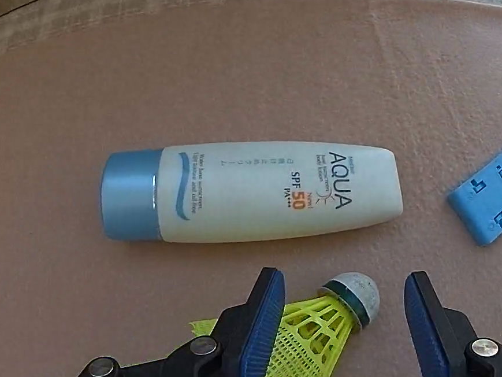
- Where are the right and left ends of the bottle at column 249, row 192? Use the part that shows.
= column 401, row 186 and column 100, row 198
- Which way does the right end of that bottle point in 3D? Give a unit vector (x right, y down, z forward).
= (1.00, -0.04, 0.03)
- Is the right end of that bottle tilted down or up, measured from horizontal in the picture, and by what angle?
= 2 deg up
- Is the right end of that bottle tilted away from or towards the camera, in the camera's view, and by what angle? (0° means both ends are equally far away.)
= 2 deg away
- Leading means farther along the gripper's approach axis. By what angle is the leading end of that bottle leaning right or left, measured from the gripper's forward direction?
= 74 deg right
